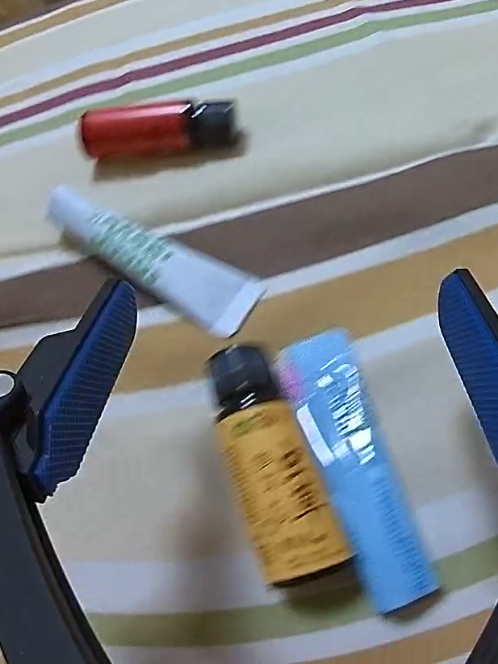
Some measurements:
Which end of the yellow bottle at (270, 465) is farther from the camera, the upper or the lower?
Upper.
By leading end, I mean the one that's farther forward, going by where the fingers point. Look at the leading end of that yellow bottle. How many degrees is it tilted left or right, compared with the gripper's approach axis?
19 deg left.
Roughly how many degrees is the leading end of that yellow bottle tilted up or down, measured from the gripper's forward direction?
26 deg up.
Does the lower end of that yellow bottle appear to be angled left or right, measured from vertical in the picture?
Right.
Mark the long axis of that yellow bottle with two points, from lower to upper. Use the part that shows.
(312, 579) and (232, 346)
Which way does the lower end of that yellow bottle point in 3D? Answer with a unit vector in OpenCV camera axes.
[0.26, 0.85, -0.47]
